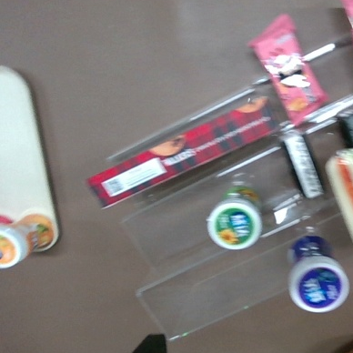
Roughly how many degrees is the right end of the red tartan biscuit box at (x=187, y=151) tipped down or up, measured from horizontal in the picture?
25 degrees up
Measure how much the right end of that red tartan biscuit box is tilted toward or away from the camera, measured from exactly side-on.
16 degrees toward
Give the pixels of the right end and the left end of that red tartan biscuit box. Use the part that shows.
(x=272, y=112) and (x=94, y=194)
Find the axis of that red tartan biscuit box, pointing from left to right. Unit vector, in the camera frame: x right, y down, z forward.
x=0.85, y=-0.42, z=-0.31
